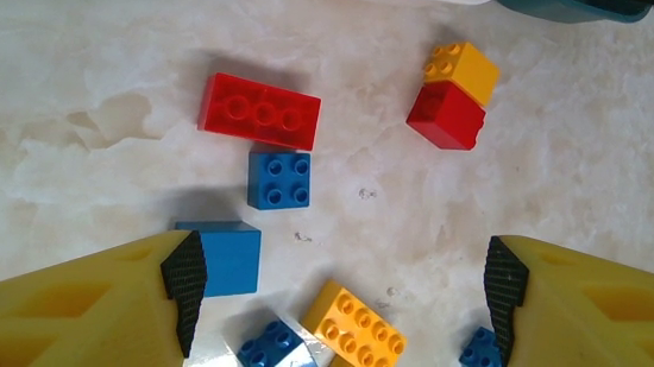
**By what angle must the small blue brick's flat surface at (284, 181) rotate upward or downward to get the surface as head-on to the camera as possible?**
Turn it upward by 6°

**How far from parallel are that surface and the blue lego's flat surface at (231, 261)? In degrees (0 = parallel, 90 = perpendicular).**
2°

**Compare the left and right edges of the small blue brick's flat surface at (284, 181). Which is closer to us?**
The left edge

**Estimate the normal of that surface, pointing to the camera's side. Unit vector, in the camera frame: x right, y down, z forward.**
x=0.44, y=0.09, z=-0.89

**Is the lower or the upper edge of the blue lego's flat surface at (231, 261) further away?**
The lower edge

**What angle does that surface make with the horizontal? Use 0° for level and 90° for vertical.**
0°

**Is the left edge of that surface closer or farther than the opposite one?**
Closer

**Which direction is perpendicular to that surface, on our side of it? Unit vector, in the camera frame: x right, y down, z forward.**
x=0.47, y=0.10, z=-0.88

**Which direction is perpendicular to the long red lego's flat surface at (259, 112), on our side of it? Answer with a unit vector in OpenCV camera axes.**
x=0.45, y=0.16, z=-0.88

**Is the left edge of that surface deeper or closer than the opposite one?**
Closer

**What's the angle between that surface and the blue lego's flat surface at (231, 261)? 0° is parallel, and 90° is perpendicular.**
3°

